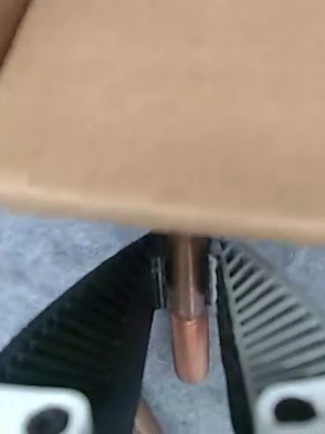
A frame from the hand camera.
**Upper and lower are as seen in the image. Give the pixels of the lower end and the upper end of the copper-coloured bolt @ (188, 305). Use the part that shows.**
(190, 383) and (186, 234)

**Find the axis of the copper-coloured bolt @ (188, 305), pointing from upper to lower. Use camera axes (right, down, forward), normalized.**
x=0.05, y=0.84, z=0.53

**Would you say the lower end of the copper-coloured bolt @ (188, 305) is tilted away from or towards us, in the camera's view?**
away

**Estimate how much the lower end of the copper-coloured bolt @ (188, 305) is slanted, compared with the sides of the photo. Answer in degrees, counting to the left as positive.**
-2

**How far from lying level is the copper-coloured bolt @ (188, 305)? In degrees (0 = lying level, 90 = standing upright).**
3°

